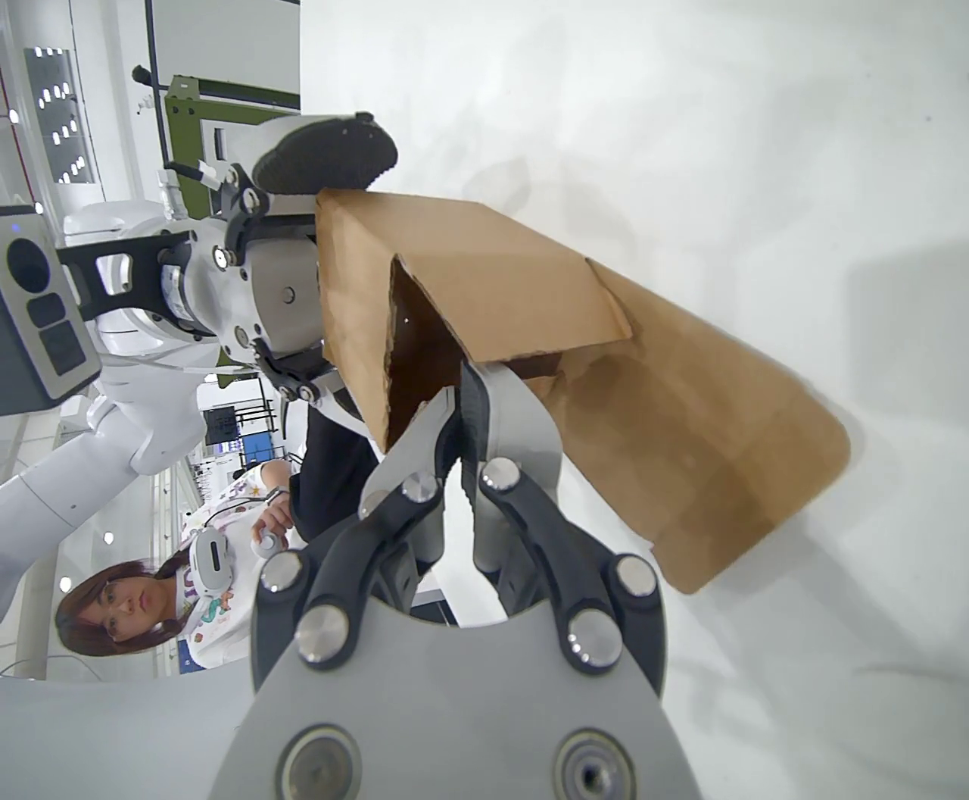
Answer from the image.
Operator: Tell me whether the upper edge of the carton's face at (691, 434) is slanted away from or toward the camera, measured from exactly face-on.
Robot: Toward.
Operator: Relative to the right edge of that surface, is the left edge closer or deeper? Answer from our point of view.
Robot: Deeper.
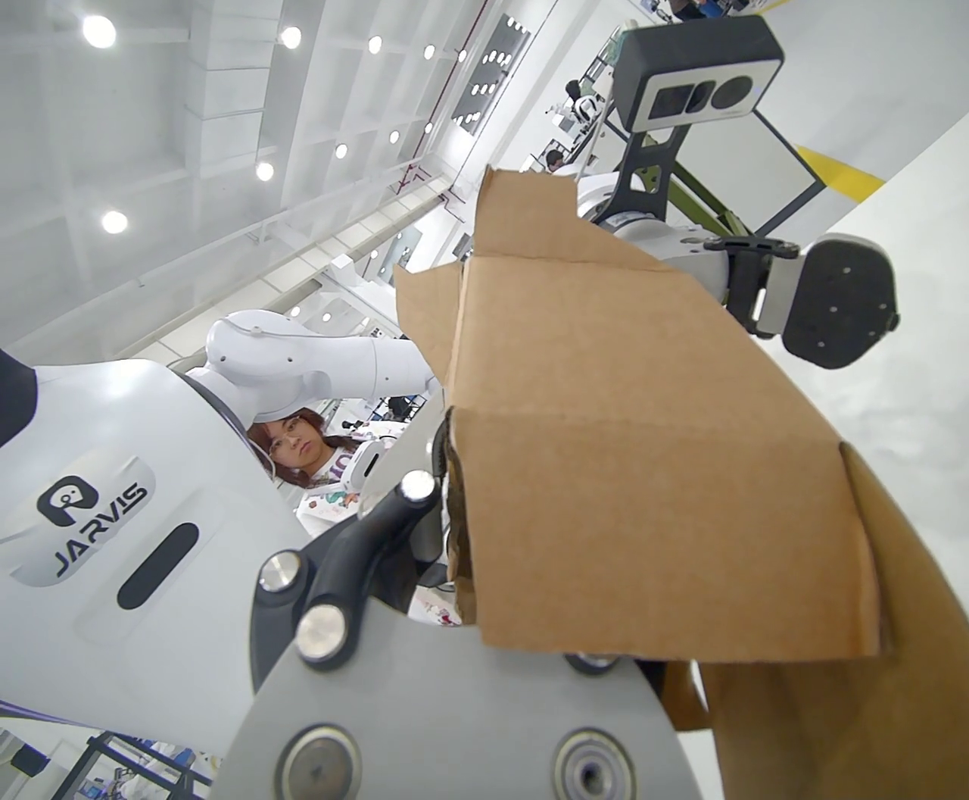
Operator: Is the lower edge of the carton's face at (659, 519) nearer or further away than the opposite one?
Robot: Nearer.
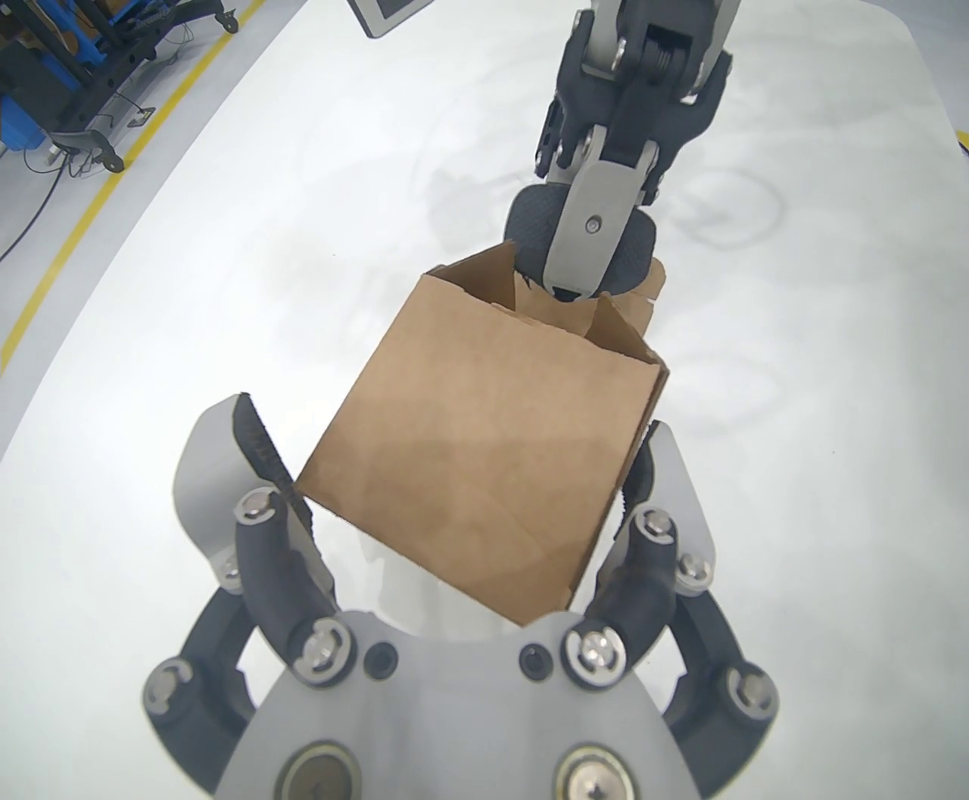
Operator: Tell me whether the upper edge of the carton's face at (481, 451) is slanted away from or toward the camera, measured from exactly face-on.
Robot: Away.
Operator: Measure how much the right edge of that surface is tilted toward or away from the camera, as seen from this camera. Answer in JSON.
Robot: {"direction": "toward", "degrees": 3}
